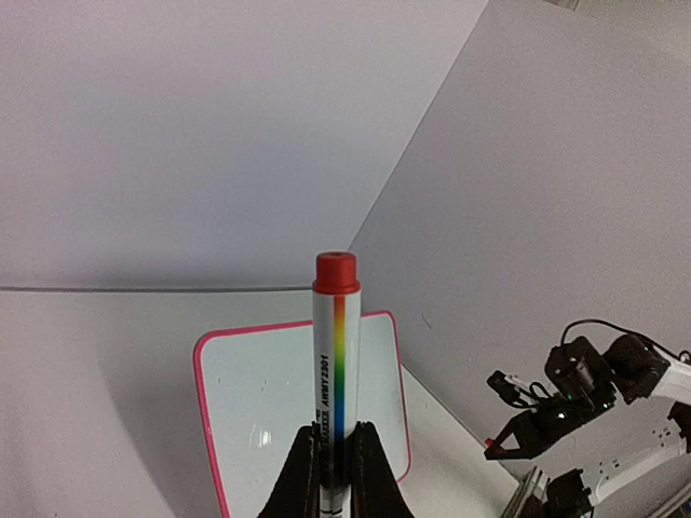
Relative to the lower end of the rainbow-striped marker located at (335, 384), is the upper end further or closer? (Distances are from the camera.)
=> closer
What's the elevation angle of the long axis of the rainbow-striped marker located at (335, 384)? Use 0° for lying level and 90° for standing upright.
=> 60°
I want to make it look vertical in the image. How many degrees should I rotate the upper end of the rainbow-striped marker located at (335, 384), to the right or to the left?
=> turn it 1° left
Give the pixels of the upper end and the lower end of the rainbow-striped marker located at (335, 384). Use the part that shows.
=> (337, 252) and (334, 516)
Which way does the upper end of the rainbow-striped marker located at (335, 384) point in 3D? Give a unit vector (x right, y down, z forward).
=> x=0.01, y=-0.99, z=-0.17
